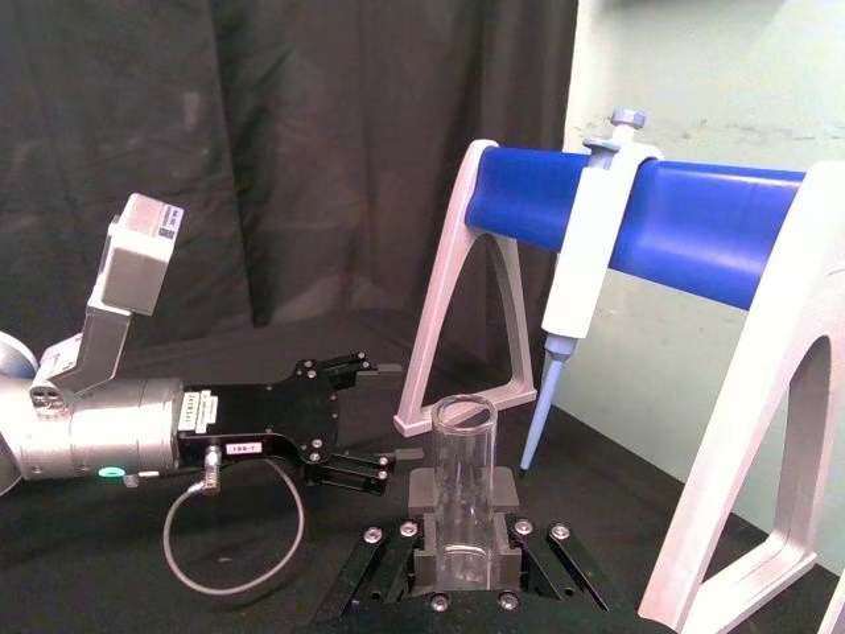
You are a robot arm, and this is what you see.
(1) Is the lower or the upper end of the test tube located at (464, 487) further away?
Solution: lower
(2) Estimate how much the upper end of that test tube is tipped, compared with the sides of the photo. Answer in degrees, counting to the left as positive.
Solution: 1
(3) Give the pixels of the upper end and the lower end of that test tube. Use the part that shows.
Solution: (462, 395) and (465, 590)
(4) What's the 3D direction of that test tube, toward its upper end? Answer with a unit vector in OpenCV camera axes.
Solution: x=-0.03, y=-0.98, z=-0.22
